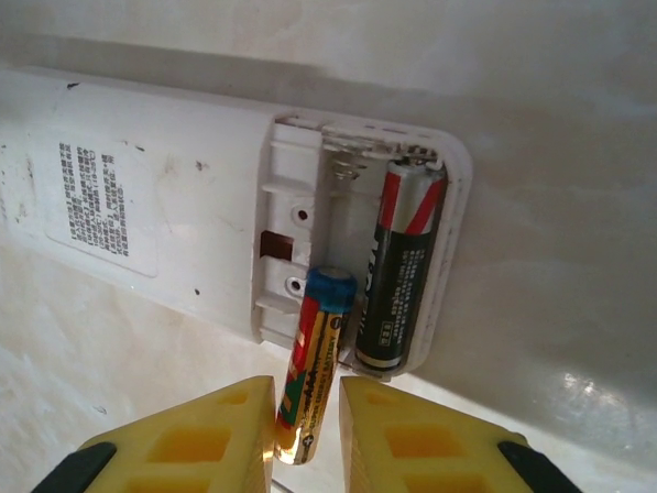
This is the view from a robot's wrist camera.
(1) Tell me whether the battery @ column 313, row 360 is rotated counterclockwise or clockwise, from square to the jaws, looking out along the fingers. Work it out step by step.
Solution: Ends: upper column 335, row 267; lower column 288, row 463
Axis, lower to upper (right, down, forward): [0.21, -0.92, -0.33]
Fingers: [-0.05, -0.46, 0.89]
Result: Clockwise.
